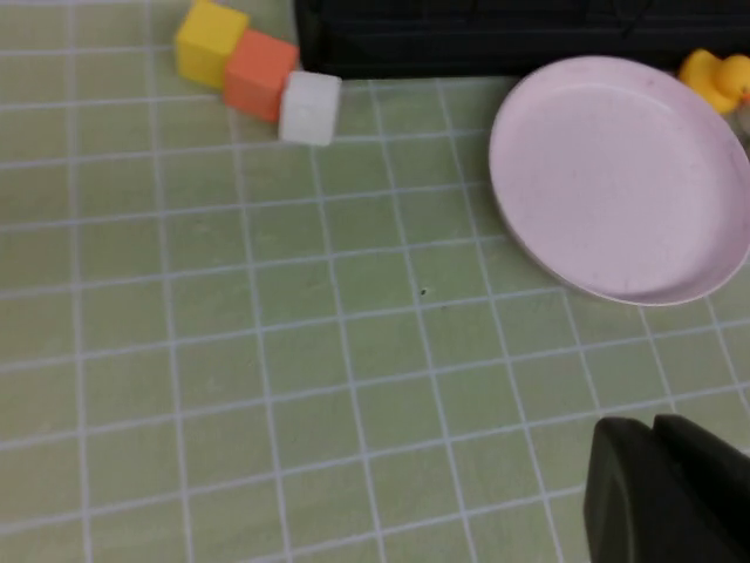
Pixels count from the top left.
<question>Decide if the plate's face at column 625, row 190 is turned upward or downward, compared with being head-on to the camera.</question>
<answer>Up</answer>
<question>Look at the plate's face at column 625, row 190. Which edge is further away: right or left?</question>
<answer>Right</answer>
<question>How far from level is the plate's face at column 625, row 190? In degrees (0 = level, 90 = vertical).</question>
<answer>0°</answer>
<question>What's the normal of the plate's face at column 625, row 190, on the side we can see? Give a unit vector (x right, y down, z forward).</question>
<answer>x=0.17, y=-0.37, z=-0.91</answer>
